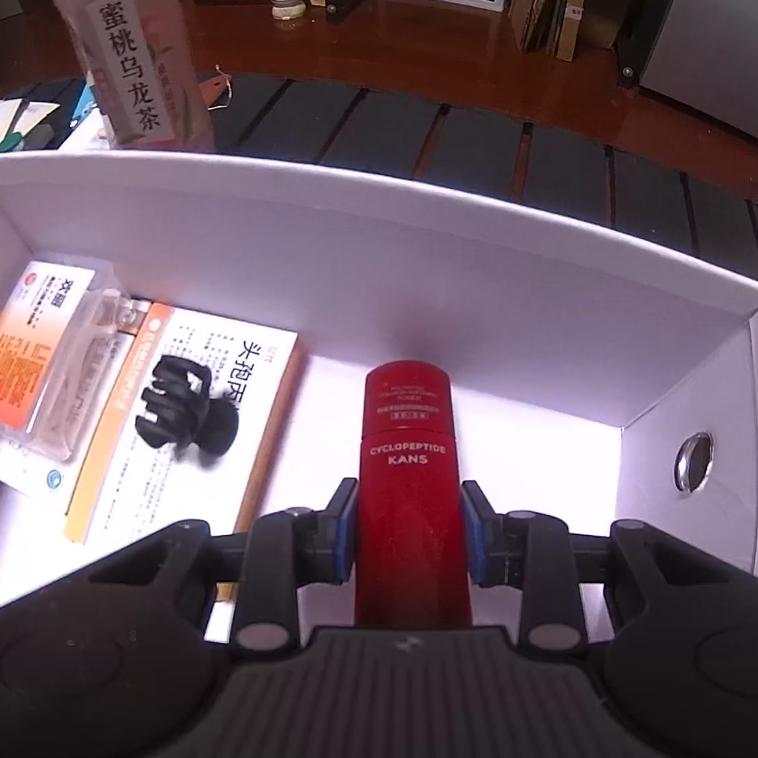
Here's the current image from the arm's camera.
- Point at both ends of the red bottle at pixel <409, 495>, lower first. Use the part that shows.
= <417, 629> and <400, 361>
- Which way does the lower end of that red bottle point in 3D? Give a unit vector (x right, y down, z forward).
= x=0.01, y=0.71, z=-0.71
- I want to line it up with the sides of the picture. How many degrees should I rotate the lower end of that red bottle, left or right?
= Turn it left by 4°
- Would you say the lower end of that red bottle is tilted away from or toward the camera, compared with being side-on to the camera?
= Toward the camera
